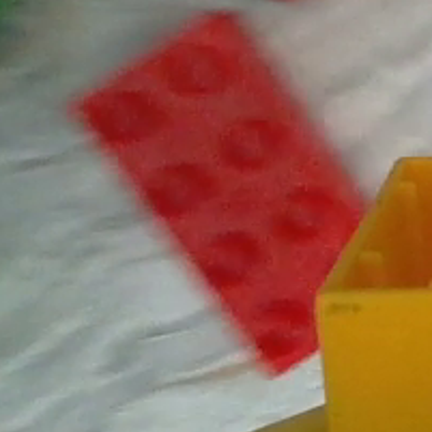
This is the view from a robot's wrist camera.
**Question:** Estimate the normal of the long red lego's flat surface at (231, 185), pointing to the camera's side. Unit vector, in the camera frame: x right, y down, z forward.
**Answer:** (-0.24, 0.20, -0.95)

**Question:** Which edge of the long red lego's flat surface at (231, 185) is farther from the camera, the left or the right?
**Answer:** Left

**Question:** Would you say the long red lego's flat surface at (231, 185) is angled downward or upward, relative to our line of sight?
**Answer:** Down

